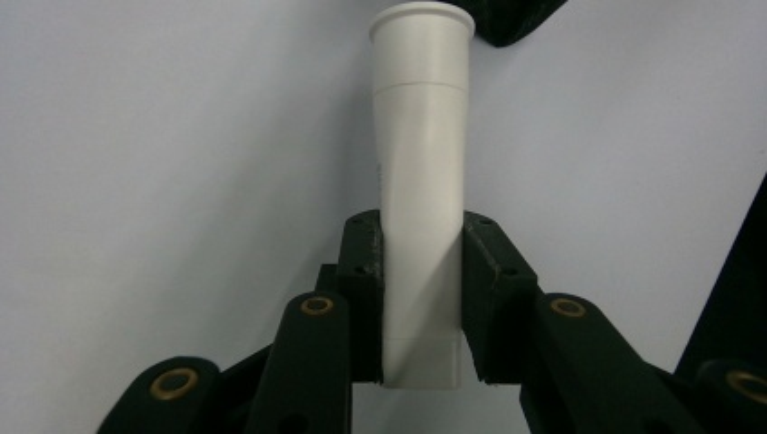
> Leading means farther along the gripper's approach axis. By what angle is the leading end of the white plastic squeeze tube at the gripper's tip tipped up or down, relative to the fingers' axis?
Up by 74 degrees.
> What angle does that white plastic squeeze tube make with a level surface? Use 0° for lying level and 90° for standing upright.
5 degrees.
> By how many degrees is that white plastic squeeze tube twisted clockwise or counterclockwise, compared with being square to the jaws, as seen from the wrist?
0 degrees.
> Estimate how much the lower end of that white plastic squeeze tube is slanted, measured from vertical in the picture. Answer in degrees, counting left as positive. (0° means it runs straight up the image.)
0
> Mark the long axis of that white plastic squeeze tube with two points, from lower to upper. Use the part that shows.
x=421, y=388 and x=422, y=1
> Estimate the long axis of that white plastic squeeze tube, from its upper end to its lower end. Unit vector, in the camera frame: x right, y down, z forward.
x=0.00, y=1.00, z=0.02
